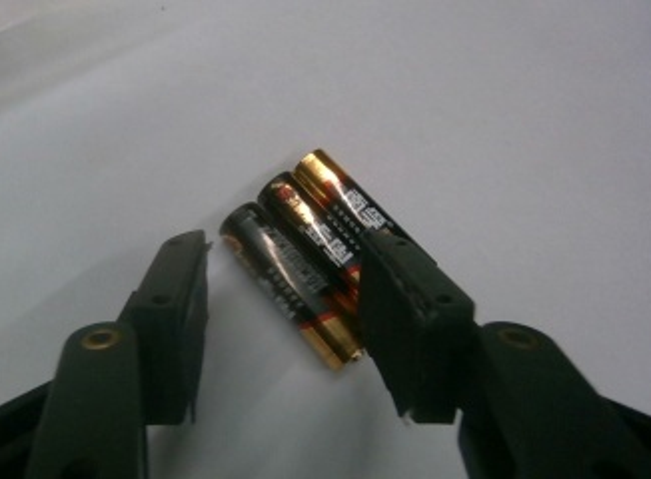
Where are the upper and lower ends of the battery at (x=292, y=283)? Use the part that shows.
(x=232, y=212) and (x=356, y=359)

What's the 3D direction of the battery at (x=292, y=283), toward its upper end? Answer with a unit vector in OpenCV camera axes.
x=-0.65, y=-0.75, z=0.09

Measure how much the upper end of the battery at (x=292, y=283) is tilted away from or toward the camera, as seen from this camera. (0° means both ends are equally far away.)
4 degrees away from the camera

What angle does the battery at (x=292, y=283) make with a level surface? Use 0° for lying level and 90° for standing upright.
2 degrees

